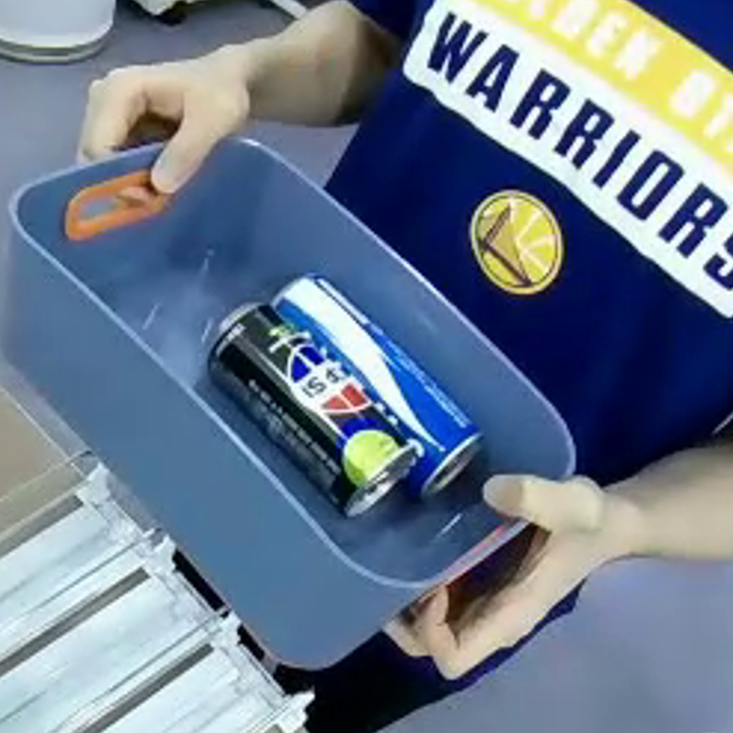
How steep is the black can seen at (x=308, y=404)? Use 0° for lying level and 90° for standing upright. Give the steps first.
Ends: right (x=392, y=488); left (x=222, y=323)
Axis, left to right (right, down, forward): x=0.71, y=0.66, z=-0.26
Up: x=0.36, y=-0.63, z=-0.69
Result: 1 deg.

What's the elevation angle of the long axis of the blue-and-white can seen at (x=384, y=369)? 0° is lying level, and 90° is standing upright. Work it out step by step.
Ends: upper (x=292, y=280); lower (x=472, y=461)
Axis, lower to upper (right, down, forward): x=-0.69, y=-0.68, z=0.26
Up: x=0.36, y=-0.63, z=-0.69
Result: 0 deg.

